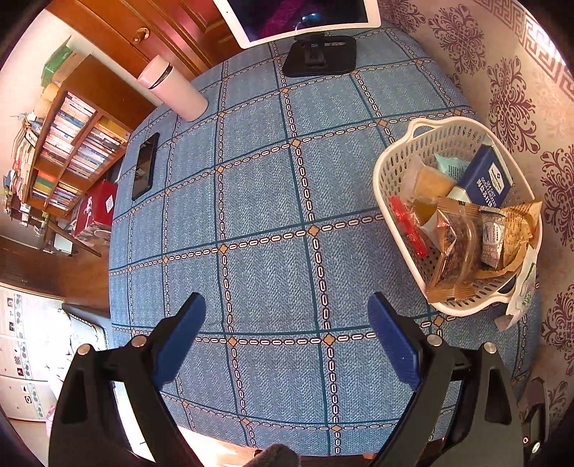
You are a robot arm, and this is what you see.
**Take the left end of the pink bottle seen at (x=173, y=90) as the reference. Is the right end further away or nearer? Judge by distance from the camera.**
Further away.

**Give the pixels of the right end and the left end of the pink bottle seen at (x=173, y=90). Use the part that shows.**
(x=200, y=116) and (x=146, y=65)

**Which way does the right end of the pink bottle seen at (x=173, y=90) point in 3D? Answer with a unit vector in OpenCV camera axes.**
x=0.29, y=0.19, z=0.94

